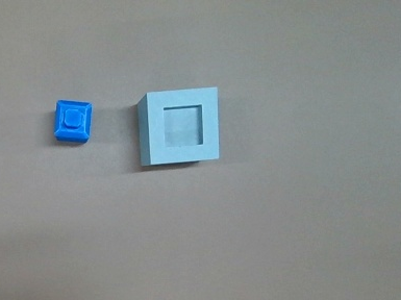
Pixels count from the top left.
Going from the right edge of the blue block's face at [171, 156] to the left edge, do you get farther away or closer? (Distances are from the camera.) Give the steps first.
Normal (right, down, forward): x=0.26, y=-0.05, z=-0.97
Result: closer
